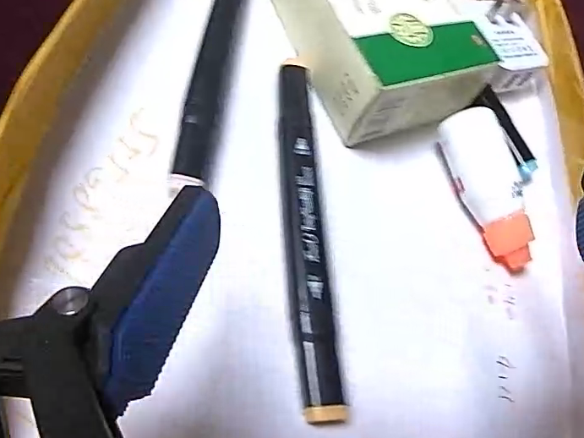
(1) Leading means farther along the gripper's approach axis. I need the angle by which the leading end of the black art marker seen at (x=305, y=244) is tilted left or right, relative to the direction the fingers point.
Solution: 12° left
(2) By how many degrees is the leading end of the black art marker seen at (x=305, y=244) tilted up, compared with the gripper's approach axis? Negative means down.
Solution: 37
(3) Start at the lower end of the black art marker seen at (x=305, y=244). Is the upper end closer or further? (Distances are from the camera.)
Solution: Further
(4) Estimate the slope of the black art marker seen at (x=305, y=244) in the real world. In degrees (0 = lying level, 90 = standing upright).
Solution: 3°
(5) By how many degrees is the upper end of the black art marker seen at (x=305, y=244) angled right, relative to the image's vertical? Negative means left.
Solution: -6
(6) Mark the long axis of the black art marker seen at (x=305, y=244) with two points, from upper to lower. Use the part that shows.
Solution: (x=291, y=62) and (x=329, y=423)
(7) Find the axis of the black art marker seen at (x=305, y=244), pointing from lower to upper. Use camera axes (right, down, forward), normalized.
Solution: x=-0.07, y=-0.94, z=0.34
